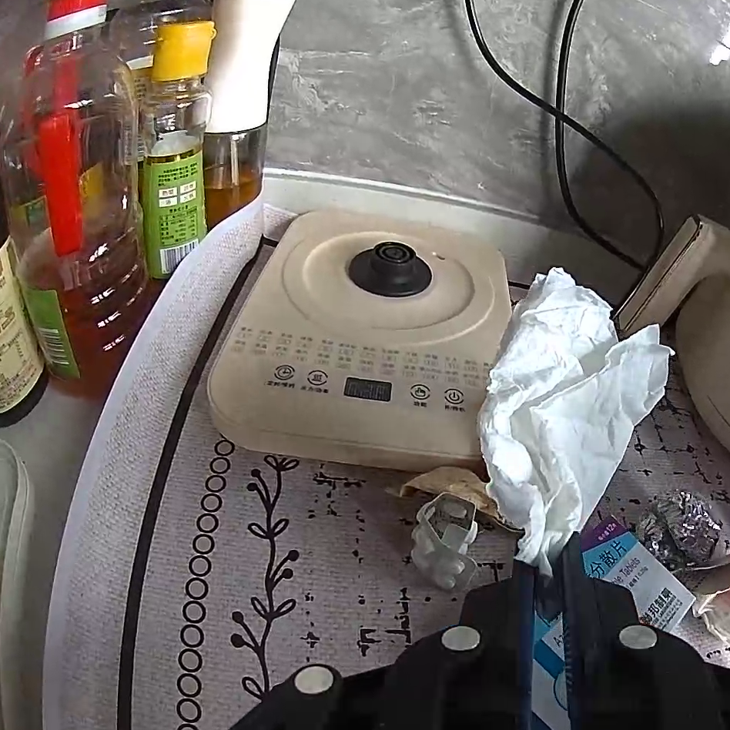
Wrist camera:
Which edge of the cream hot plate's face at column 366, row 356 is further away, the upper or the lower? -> upper
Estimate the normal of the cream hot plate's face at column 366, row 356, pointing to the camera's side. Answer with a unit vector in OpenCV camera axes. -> x=0.09, y=-0.72, z=-0.69
